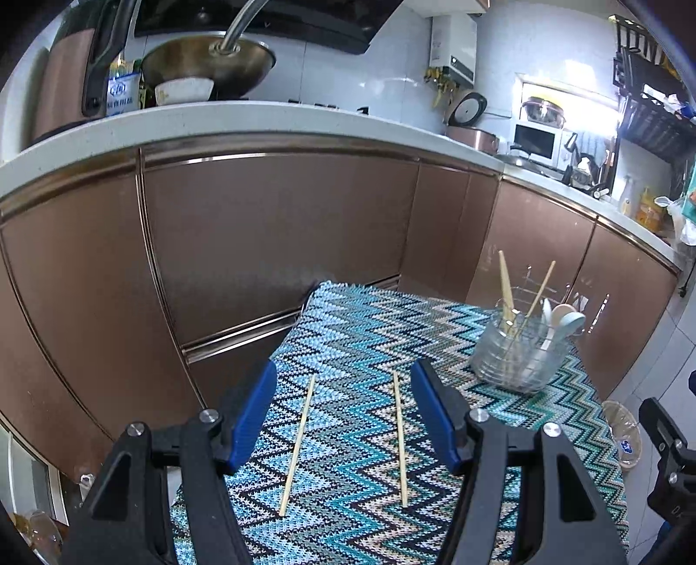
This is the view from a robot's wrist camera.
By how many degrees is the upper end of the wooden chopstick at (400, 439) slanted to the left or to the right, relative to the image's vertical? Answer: left by 4°
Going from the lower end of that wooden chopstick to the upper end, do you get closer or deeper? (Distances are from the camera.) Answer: deeper
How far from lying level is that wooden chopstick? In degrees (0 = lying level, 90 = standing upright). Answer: 0°
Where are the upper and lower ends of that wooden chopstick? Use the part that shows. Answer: (395, 370) and (404, 507)
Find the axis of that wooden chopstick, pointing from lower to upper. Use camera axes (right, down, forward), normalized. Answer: [0.05, -0.50, 0.86]
